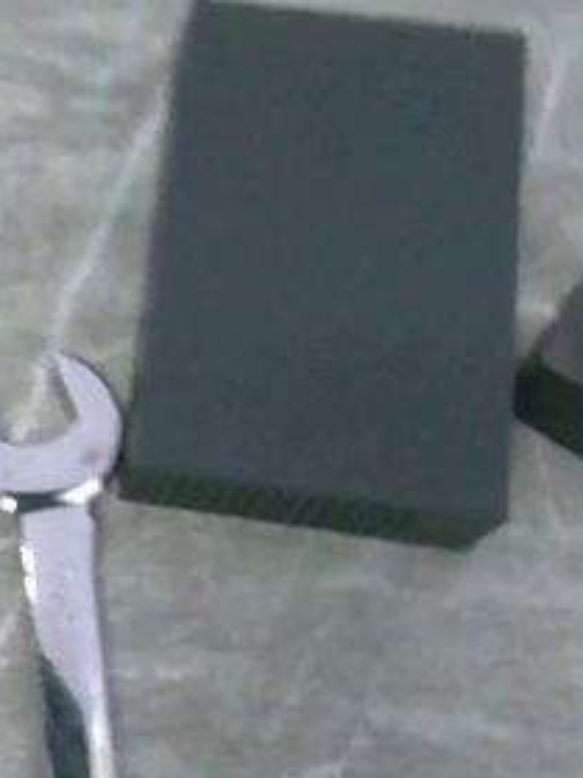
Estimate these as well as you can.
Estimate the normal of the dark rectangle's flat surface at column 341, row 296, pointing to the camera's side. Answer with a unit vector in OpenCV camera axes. [0.28, -0.45, -0.84]
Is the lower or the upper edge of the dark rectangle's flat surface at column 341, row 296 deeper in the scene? Upper
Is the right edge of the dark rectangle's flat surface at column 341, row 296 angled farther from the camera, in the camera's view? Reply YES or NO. YES
